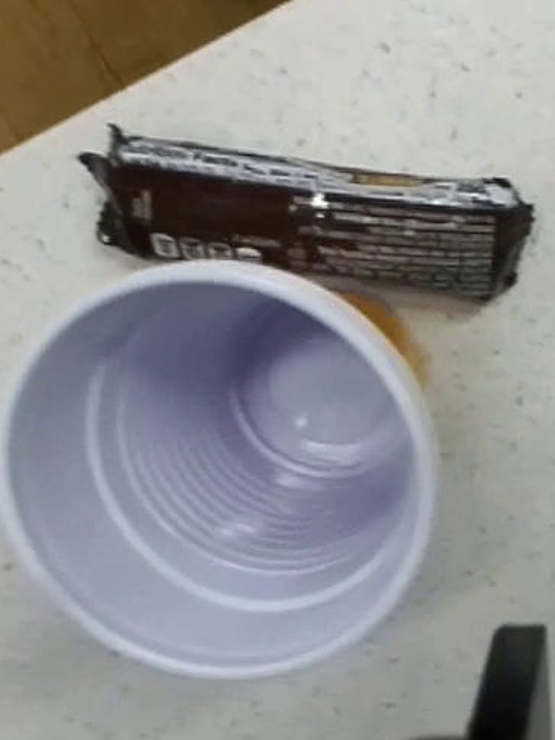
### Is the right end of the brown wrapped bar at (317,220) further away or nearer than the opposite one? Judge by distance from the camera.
nearer

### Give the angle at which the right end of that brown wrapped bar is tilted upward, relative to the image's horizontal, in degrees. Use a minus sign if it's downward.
-9

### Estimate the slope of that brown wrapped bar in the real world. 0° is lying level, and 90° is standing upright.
0 degrees

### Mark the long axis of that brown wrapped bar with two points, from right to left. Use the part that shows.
(530,254) and (78,183)

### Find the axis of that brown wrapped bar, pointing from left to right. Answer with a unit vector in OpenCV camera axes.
[0.97, 0.12, -0.20]

